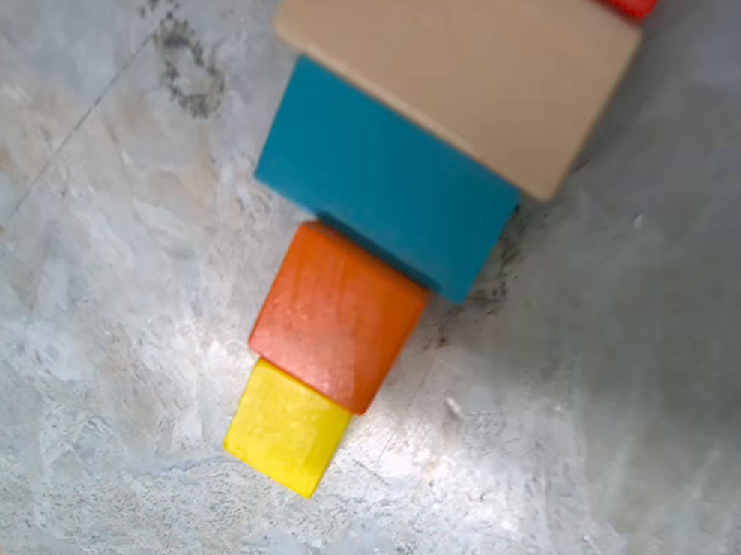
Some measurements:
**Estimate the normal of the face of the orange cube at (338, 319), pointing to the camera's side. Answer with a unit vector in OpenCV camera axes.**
[-0.15, 0.13, -0.98]

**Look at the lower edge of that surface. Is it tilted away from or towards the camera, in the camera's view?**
Away from the camera

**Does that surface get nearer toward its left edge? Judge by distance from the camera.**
No

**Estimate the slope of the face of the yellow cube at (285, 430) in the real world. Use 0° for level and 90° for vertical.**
4 deg

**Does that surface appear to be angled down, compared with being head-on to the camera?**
Yes

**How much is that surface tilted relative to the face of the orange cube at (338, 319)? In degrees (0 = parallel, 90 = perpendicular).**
3 deg

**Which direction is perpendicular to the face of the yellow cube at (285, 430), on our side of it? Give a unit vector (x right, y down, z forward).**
[-0.16, 0.18, -0.97]

